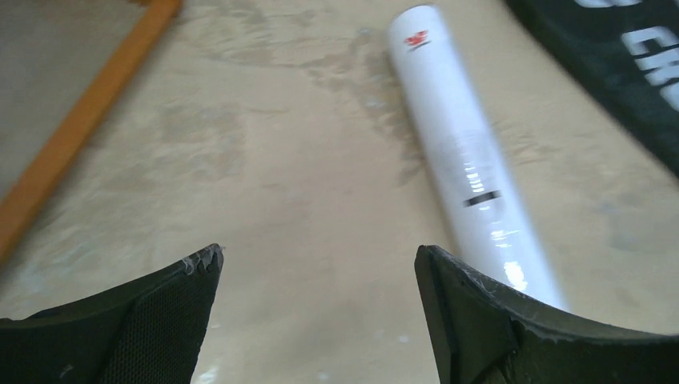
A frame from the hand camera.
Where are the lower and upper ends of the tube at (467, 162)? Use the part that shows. (529, 319) and (406, 10)
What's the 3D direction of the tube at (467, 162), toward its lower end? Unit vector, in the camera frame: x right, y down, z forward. (0.24, 0.91, -0.33)
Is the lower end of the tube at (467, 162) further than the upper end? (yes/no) no
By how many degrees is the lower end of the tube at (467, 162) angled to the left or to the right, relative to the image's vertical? right by 22°
